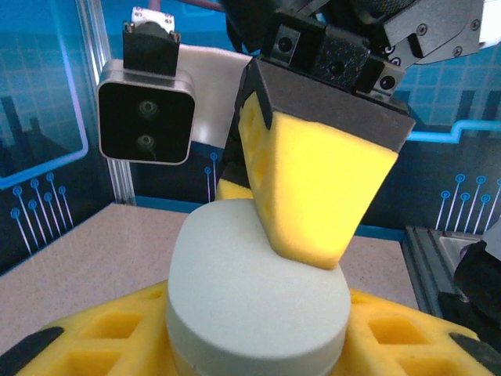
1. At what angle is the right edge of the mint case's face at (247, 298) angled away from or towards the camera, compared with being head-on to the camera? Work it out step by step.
Normal (right, down, forward): (0.18, -0.84, -0.52)
Result: 13° away from the camera
